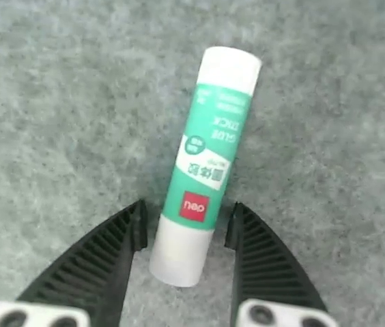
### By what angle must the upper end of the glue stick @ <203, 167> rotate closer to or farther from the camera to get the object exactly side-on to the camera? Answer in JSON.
{"turn": "farther", "degrees": 7}

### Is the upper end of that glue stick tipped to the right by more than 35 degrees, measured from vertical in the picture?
no

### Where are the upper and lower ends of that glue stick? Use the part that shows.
<237, 49> and <170, 285>

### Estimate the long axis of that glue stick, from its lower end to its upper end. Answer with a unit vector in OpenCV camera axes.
x=0.27, y=-0.96, z=-0.10

